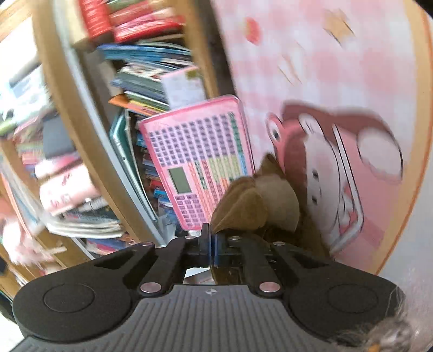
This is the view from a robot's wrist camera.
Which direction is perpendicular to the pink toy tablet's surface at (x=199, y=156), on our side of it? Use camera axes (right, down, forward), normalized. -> x=-0.17, y=0.51, z=-0.84
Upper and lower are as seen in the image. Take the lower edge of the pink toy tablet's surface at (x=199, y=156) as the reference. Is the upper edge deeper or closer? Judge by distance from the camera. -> Closer
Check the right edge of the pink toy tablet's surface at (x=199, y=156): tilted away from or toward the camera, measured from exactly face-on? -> Toward
